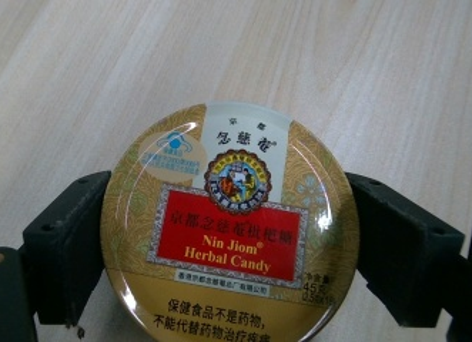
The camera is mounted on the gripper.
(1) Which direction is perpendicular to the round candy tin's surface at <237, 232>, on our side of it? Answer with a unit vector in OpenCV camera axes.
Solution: (0.09, -0.18, -0.98)
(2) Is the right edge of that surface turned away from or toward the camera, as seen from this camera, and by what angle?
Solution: 6° away from the camera
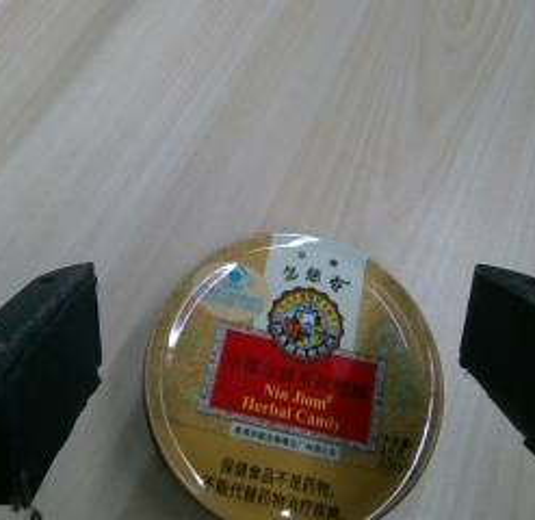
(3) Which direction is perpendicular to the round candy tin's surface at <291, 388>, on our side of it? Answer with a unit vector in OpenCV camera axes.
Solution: (0.15, -0.36, -0.92)
